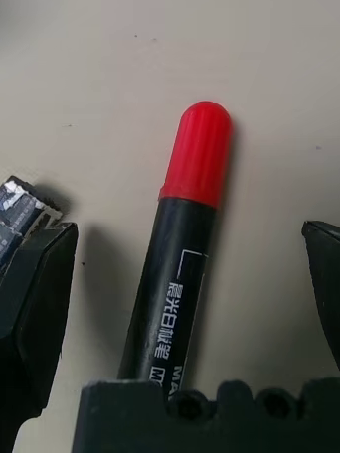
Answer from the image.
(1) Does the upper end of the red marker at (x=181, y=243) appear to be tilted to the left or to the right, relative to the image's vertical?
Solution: right
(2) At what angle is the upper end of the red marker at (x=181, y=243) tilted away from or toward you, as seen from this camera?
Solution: 7 deg away
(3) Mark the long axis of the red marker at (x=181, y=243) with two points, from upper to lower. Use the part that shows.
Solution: (x=210, y=102) and (x=150, y=390)
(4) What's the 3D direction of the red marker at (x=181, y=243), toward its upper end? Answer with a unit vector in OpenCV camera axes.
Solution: [0.21, -0.97, 0.14]
